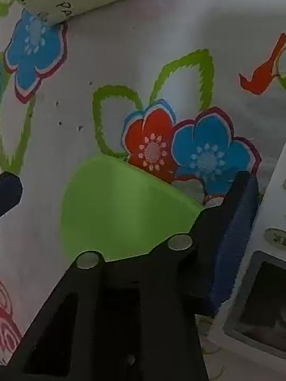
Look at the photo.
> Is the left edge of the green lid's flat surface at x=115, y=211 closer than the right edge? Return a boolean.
False
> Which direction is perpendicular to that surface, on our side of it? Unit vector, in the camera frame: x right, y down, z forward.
(-0.56, -0.01, -0.83)
